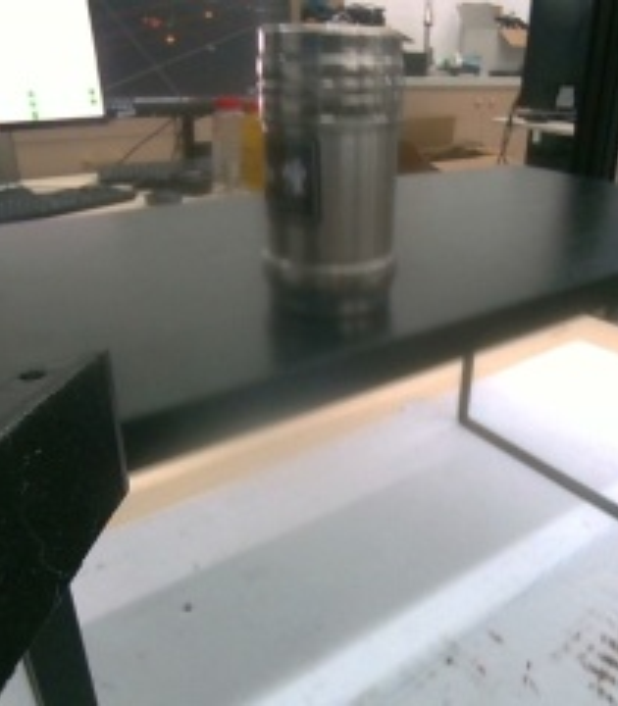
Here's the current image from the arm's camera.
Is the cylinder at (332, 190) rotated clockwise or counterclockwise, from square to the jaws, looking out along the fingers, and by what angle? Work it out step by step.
Ends: lower (330, 339); upper (333, 24)
Axis, upper to lower (right, down, forward): (0.01, 0.91, 0.41)
Fingers: (0.07, -0.30, 0.95)
Result: CW by 1 degree
